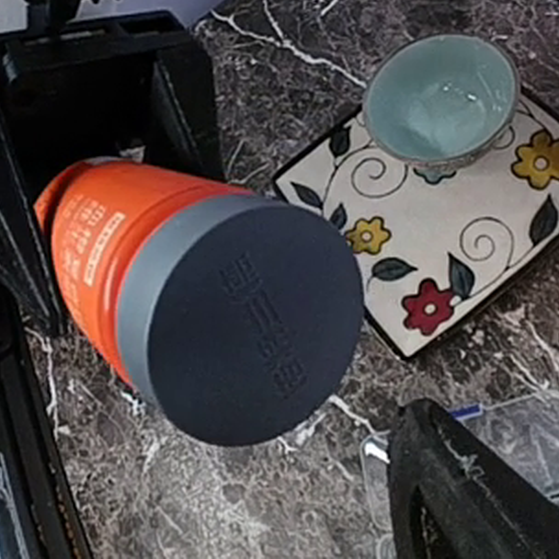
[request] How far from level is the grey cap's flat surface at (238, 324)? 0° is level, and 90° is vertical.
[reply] 68 degrees
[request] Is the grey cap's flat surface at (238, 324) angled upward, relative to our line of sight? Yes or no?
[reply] no
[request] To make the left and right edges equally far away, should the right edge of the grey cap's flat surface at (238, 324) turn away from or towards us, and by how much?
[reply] turn it towards us by 31 degrees
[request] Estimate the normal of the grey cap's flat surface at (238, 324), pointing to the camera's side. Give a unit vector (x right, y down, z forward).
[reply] (0.56, 0.23, -0.80)
